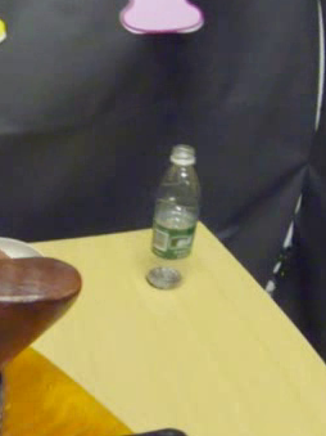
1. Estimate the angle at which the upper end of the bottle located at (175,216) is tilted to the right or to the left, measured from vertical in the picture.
8° to the right
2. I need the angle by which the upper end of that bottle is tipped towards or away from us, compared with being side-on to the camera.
17° towards us
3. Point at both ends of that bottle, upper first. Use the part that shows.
(182,144) and (162,287)
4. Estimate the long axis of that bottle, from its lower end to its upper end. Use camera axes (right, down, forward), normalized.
[0.11, -0.95, -0.29]
